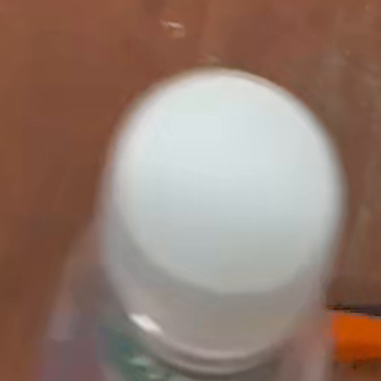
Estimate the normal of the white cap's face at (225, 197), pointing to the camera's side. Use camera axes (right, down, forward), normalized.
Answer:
(0.12, -0.40, -0.91)
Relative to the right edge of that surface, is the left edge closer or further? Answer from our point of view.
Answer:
Closer
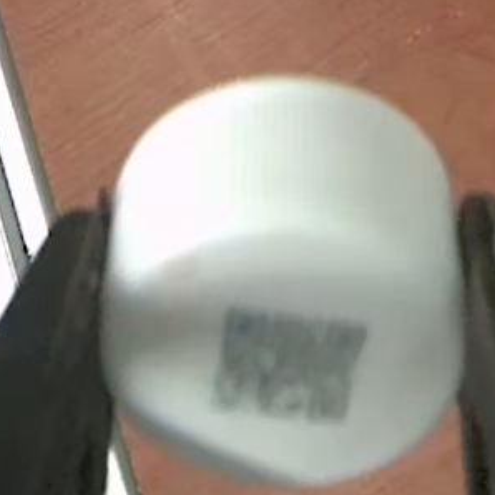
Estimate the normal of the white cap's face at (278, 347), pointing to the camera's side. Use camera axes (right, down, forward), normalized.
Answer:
(-0.03, 0.60, -0.80)
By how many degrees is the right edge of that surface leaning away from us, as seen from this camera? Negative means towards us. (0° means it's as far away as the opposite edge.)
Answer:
-1
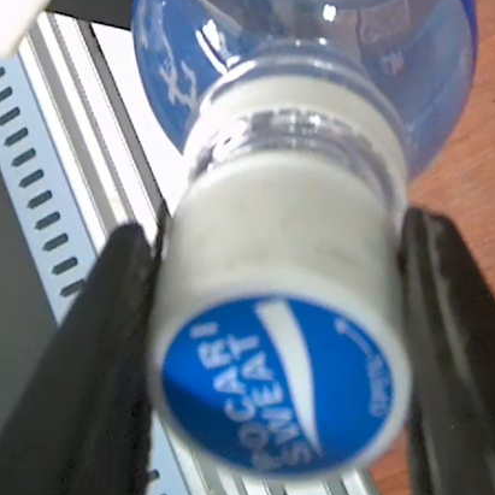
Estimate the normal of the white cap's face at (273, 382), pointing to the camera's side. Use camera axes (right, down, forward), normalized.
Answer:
(-0.10, 0.66, -0.75)
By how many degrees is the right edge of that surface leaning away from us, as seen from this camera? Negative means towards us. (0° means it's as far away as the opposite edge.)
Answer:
-7
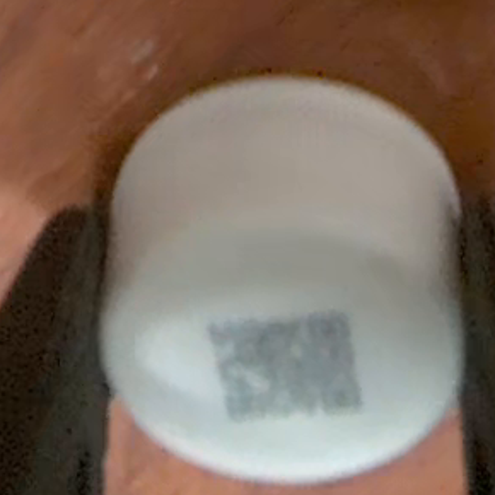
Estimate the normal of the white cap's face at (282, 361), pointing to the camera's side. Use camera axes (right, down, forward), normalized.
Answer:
(-0.02, 0.71, -0.71)
